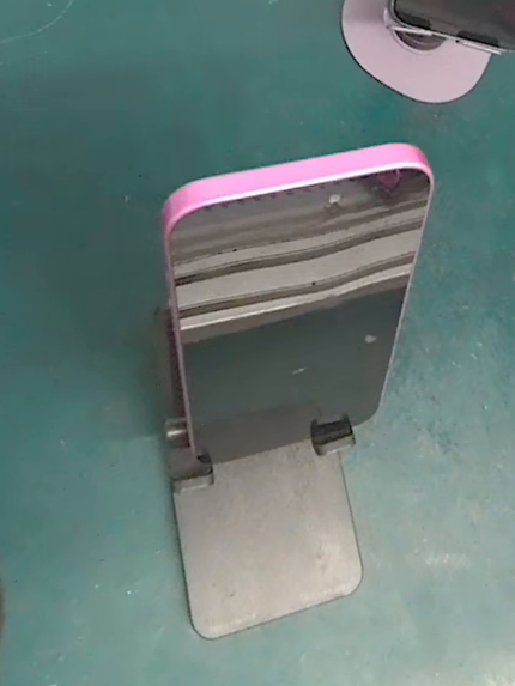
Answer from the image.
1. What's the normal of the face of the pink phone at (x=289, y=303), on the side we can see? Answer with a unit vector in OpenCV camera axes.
x=0.23, y=0.86, z=-0.47
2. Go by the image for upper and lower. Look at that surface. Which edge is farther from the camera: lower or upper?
the lower edge
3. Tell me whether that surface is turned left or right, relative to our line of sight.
right
